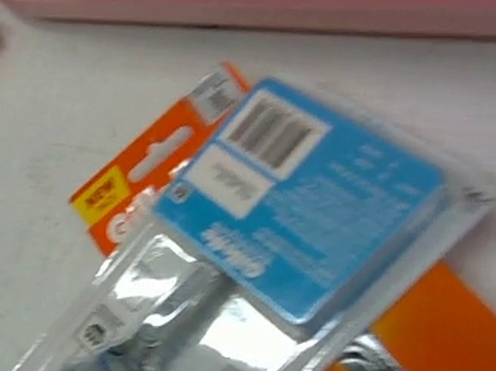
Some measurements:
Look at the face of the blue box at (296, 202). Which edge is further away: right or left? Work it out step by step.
Normal (right, down, forward): x=-0.22, y=-0.38, z=-0.90
Result: The left edge

